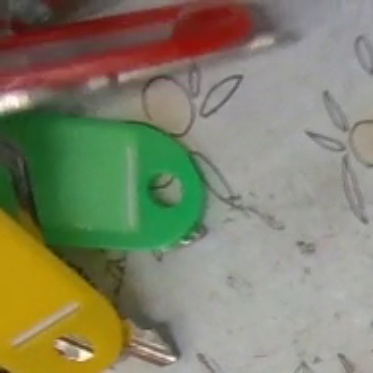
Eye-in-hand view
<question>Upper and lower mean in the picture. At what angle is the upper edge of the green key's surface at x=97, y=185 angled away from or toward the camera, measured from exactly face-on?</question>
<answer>1° toward</answer>
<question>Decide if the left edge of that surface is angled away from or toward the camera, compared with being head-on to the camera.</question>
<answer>away</answer>
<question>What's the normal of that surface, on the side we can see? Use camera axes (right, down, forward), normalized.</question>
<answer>x=-0.34, y=0.00, z=-0.94</answer>
